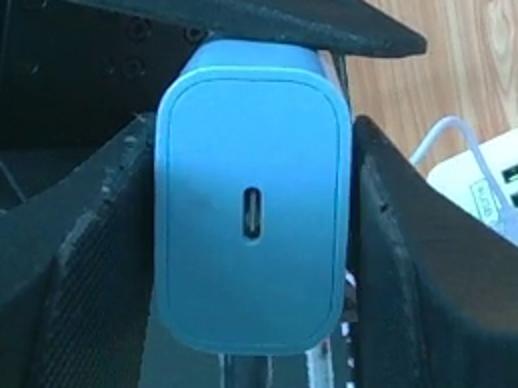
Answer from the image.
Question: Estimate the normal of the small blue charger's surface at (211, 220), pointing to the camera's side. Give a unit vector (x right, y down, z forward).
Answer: x=-0.05, y=0.26, z=-0.96

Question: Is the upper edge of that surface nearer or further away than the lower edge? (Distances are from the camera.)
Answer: nearer

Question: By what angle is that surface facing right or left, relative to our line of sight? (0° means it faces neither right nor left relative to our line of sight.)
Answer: 6 deg left

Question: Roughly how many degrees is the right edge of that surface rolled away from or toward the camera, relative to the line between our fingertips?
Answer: 0 deg

